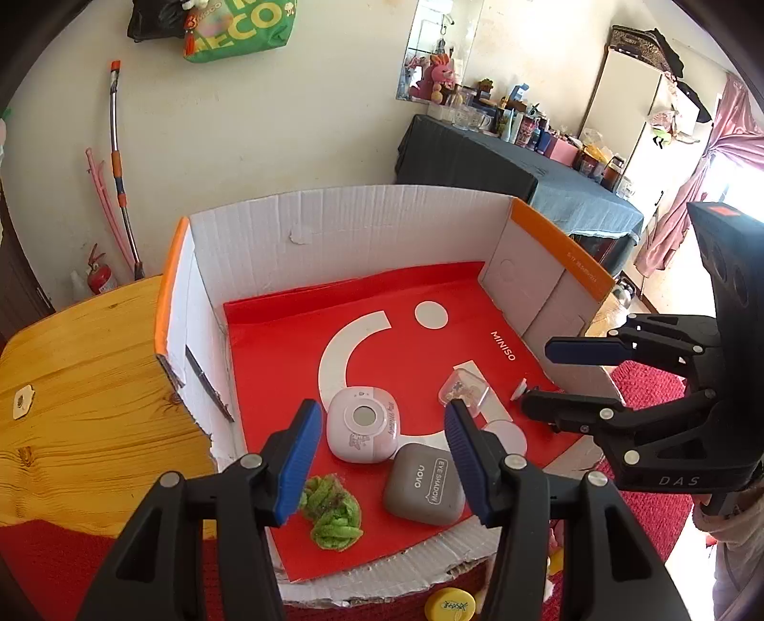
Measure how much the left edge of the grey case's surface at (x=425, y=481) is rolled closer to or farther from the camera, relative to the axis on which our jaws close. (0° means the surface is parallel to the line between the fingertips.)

closer by 8 degrees

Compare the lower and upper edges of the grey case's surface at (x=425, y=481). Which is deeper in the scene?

upper

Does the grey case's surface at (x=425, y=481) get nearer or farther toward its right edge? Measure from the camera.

farther

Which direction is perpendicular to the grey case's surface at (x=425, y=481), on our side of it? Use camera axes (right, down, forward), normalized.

(0.15, -0.73, -0.66)

